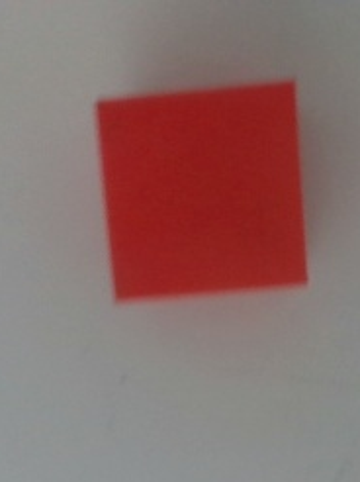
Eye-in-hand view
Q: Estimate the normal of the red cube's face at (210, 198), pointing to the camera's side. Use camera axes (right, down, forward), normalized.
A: x=-0.08, y=0.02, z=-1.00
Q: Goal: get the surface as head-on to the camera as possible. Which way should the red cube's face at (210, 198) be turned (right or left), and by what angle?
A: turn it right by 3°
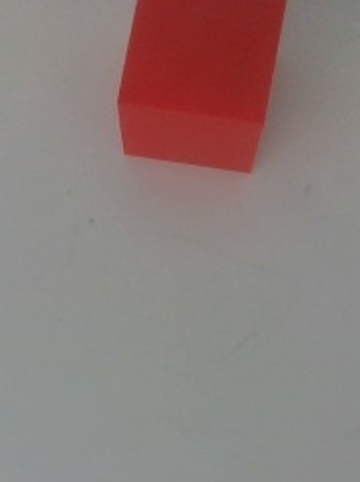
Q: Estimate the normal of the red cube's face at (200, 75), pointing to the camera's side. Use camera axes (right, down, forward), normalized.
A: x=0.01, y=-0.26, z=-0.97
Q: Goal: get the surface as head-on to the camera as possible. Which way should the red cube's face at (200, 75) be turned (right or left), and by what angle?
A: turn it left by 1°
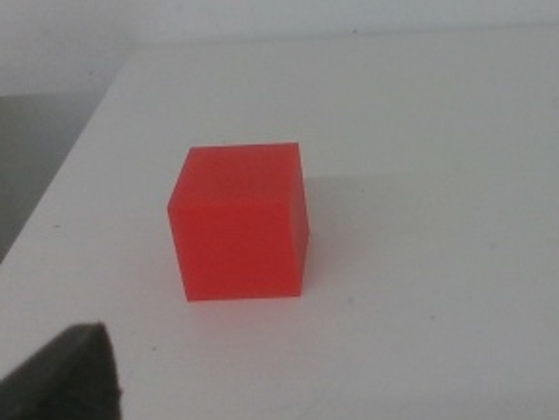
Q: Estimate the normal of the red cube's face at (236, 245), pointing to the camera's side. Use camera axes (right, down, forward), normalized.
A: x=-0.01, y=0.63, z=-0.78
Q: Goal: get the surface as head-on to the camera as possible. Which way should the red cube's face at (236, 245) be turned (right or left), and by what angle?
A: turn it right by 3°
